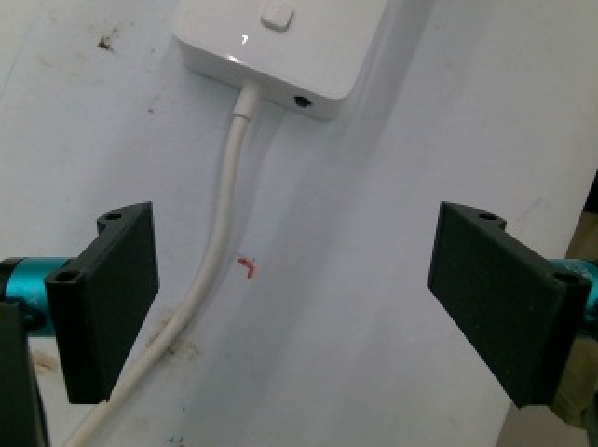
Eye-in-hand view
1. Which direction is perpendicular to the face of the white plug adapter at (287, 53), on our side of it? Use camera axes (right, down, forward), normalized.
[0.10, -0.06, -0.99]
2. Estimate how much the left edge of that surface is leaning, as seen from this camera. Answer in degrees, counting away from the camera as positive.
-4
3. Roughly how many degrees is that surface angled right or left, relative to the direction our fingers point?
0 degrees
